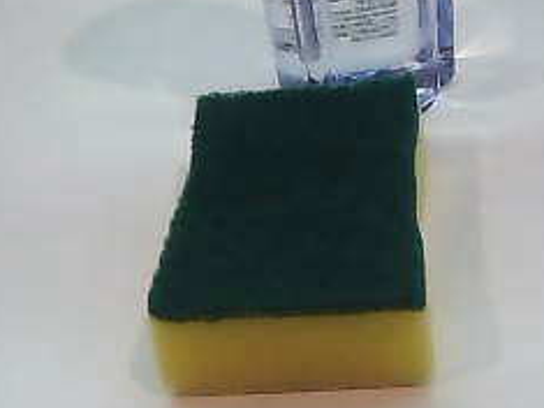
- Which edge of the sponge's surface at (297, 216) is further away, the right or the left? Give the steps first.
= Normal (right, down, forward): (-0.16, -0.77, -0.62)
Result: left
